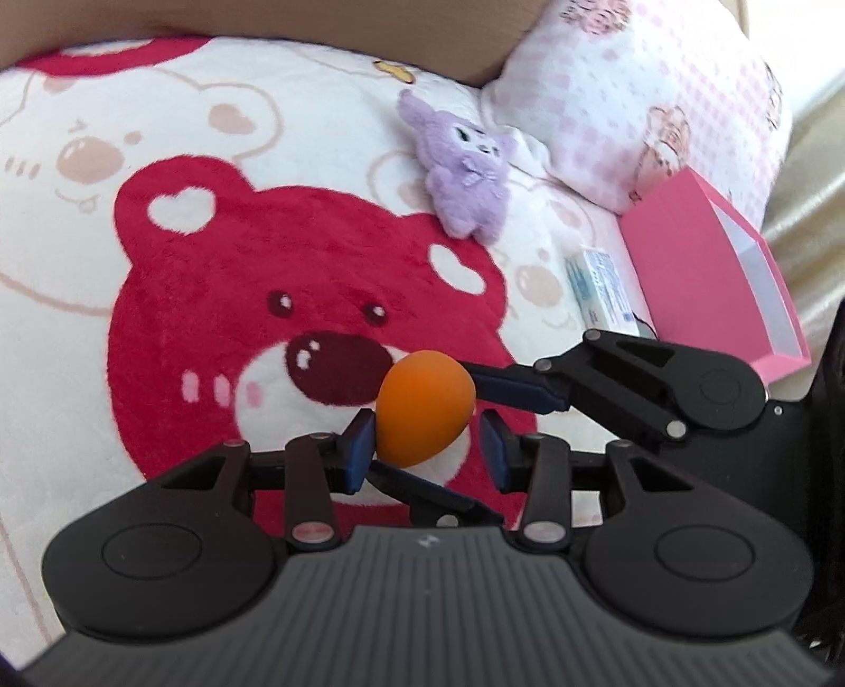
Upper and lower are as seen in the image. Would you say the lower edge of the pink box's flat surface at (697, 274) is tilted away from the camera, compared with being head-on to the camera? no
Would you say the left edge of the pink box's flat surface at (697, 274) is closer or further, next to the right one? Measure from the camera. further
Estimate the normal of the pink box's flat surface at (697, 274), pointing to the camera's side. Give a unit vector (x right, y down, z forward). x=-0.91, y=-0.07, z=-0.40
